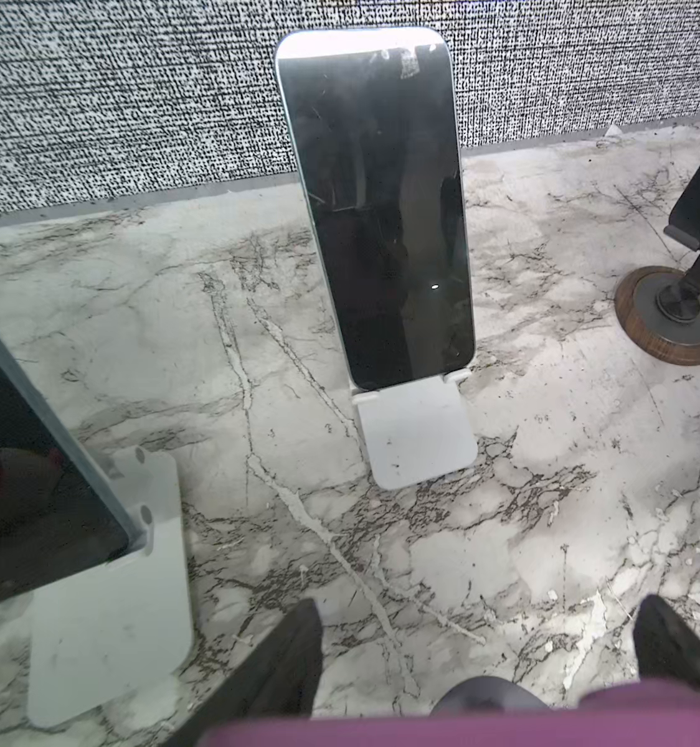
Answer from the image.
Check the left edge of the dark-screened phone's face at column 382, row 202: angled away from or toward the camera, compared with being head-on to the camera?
Toward the camera.
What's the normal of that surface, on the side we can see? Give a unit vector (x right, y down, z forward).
[0.10, 0.41, -0.91]
